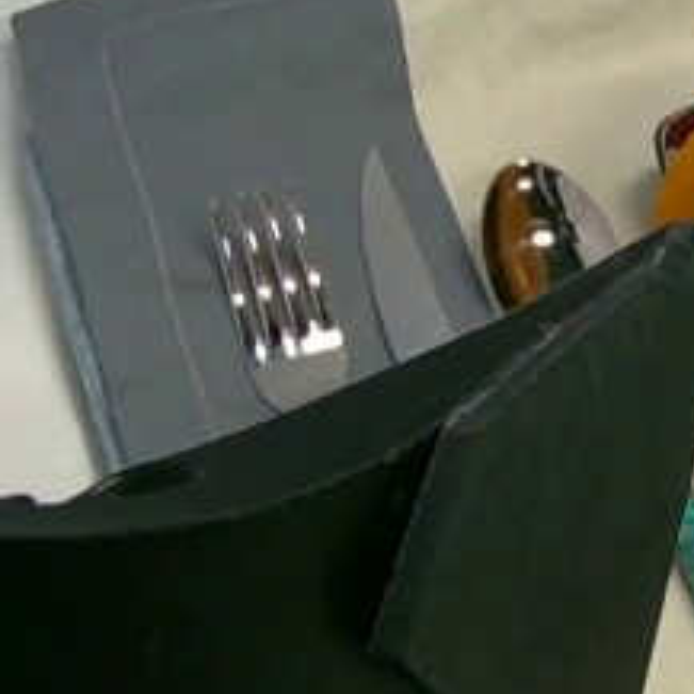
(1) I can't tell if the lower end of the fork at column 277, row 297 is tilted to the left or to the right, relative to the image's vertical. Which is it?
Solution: To the right
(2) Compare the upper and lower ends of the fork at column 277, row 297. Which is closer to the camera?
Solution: The lower end
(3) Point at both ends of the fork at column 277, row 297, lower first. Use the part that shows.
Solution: column 311, row 402 and column 243, row 192
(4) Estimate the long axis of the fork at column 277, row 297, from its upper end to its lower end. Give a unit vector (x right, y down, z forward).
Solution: [0.30, 0.88, -0.37]
